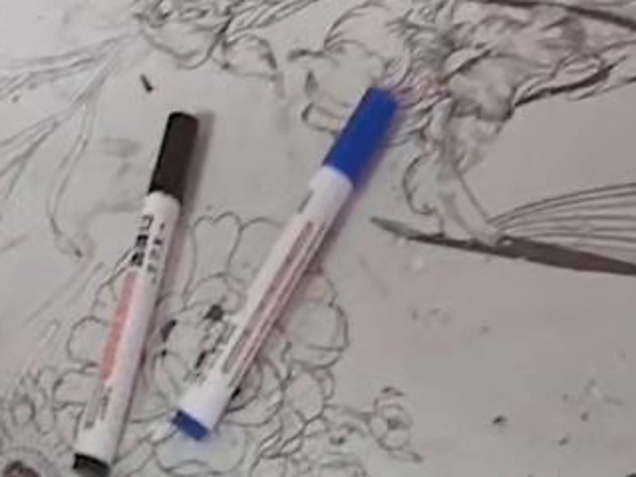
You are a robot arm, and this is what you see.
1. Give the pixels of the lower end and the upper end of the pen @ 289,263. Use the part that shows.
187,438 and 390,91
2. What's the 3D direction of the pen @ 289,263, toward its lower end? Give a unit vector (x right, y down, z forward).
[-0.52, 0.82, -0.23]
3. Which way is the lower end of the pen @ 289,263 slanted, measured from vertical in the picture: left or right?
Left.
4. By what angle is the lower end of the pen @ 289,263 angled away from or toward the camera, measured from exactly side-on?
12 degrees toward the camera.
